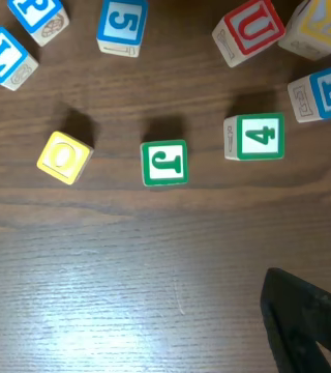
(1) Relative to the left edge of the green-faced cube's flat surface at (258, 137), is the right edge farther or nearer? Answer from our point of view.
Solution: Farther
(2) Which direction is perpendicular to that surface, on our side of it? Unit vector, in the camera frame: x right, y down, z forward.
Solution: x=0.09, y=0.12, z=-0.99
